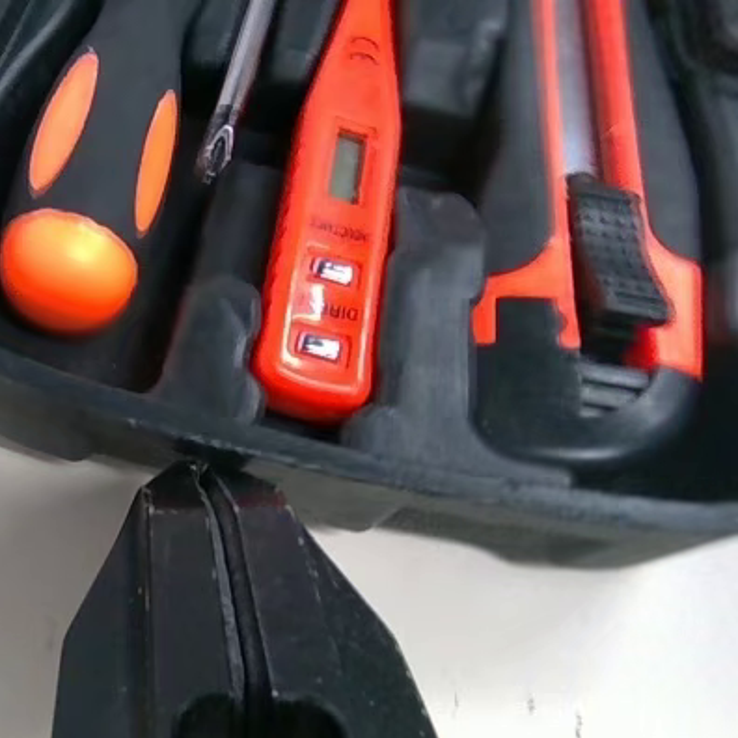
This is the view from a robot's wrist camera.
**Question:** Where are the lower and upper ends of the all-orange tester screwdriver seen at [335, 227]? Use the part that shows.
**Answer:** [307, 421] and [368, 0]

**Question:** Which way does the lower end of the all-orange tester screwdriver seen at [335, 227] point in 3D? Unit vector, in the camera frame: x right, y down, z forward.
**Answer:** (-0.08, 0.84, -0.54)

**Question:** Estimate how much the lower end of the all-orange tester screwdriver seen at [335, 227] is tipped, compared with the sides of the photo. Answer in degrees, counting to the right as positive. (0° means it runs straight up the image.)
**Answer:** -8

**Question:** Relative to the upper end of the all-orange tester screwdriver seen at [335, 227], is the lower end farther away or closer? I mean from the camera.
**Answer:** closer

